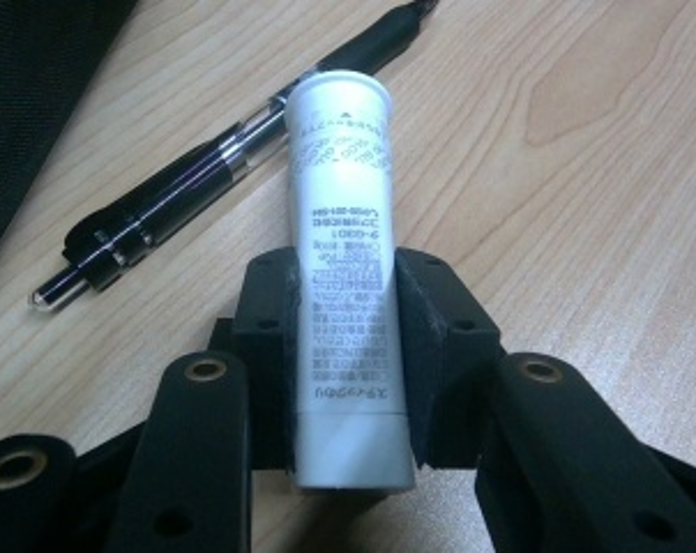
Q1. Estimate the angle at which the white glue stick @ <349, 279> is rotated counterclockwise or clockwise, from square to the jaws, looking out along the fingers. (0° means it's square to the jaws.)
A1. counterclockwise by 1 degree

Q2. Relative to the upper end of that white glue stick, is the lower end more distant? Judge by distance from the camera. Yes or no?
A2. no

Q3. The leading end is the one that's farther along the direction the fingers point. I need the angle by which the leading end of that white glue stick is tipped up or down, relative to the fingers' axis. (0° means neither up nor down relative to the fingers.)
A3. up by 53 degrees

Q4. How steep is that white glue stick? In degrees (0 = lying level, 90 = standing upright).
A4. 9 degrees

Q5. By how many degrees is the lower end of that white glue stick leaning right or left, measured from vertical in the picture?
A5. right by 3 degrees

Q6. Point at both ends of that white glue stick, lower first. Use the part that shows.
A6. <359, 489> and <339, 71>

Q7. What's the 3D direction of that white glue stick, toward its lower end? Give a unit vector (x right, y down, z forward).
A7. [0.04, 0.94, -0.33]

